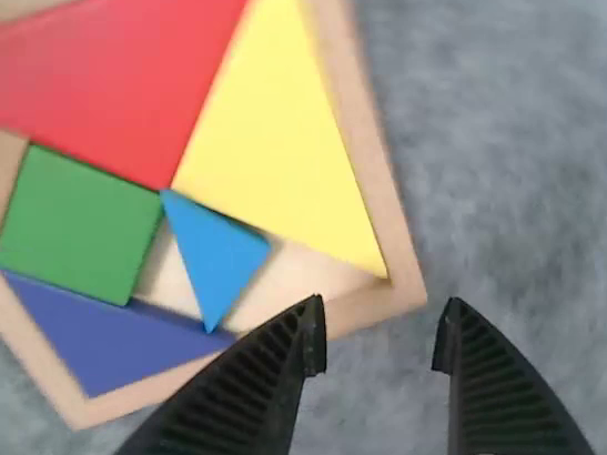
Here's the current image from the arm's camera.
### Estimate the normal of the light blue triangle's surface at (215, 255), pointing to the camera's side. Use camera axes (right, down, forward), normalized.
x=0.08, y=0.35, z=-0.93

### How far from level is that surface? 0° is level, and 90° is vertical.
1°

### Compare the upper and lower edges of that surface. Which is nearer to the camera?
the upper edge

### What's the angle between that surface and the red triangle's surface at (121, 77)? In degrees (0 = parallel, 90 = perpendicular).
0°

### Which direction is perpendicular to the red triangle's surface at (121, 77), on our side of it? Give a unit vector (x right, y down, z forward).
x=0.08, y=0.34, z=-0.94

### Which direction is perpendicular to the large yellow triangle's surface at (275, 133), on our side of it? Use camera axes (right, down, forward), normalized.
x=0.12, y=0.34, z=-0.93

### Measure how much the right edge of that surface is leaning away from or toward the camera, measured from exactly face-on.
away from the camera by 4°

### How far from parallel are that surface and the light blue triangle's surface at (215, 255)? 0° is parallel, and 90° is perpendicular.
2°

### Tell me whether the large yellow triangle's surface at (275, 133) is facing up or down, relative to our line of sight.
down

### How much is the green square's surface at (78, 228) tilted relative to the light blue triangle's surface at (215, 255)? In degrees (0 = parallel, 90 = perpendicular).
1°

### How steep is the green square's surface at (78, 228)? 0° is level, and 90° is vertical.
1°

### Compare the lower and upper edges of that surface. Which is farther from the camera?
the lower edge

